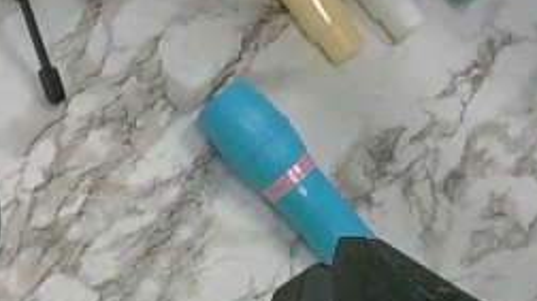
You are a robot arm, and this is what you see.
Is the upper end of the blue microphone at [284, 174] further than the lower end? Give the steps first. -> Ends: upper [216, 97]; lower [353, 252]
Axis, lower to upper (right, down, forward): x=-0.65, y=-0.74, z=-0.16
Result: No.
